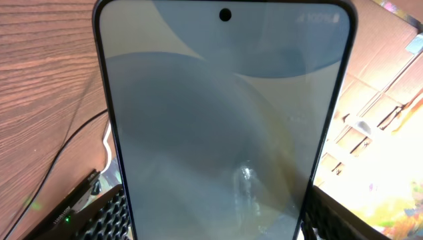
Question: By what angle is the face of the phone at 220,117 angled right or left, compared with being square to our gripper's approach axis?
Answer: left by 1 deg

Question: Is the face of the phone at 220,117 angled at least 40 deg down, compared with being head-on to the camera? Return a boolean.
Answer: false

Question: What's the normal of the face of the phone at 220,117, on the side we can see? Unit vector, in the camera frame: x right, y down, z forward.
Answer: [-0.01, 0.42, -0.91]

